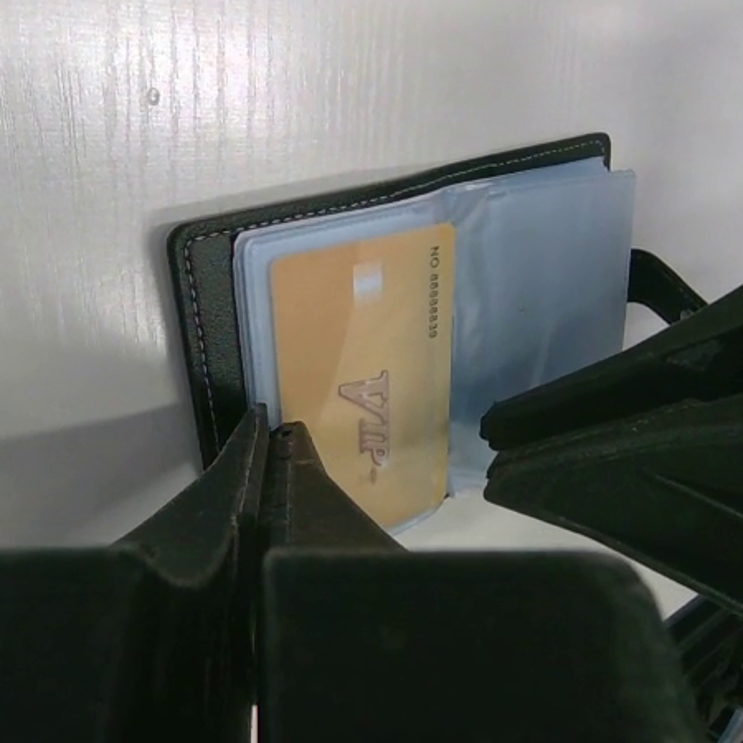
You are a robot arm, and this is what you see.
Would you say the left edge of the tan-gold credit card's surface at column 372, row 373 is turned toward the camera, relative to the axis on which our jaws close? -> yes
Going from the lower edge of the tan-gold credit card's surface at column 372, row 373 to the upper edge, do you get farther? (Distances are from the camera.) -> no
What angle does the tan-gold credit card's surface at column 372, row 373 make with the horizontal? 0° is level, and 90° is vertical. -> 3 degrees
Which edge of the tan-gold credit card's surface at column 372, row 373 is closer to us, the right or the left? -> left
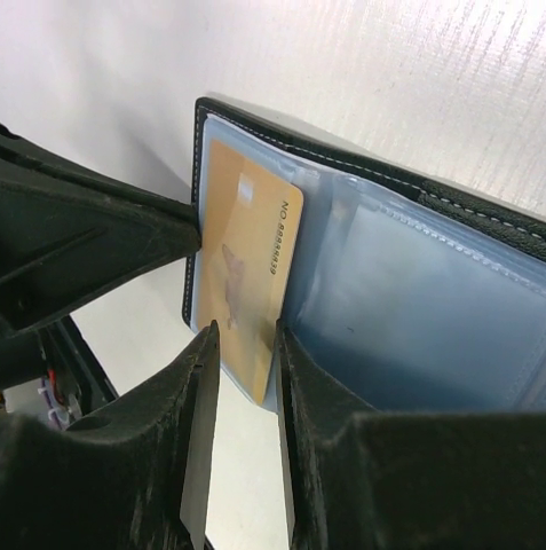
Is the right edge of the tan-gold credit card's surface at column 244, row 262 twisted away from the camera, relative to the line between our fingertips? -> no
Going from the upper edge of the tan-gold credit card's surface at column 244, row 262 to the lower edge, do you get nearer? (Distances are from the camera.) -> no
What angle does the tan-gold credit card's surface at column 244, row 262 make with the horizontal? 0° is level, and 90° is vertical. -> 3 degrees
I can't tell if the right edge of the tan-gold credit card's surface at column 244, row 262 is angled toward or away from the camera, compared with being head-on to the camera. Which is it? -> toward
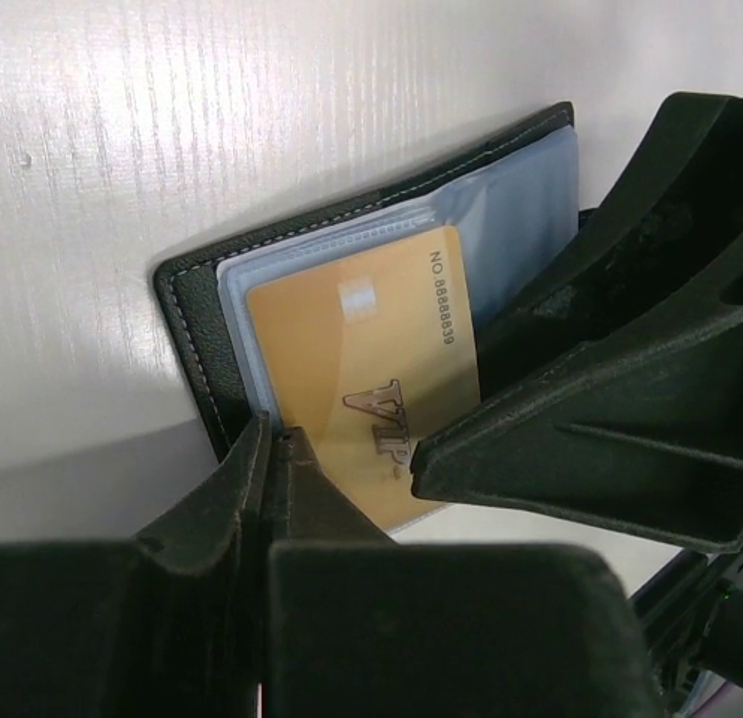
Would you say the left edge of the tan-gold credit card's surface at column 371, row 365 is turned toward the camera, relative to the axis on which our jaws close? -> yes
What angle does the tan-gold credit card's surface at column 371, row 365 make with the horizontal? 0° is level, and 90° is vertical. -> 21 degrees
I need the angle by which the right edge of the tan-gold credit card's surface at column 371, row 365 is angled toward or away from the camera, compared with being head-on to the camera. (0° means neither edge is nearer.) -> 23 degrees away
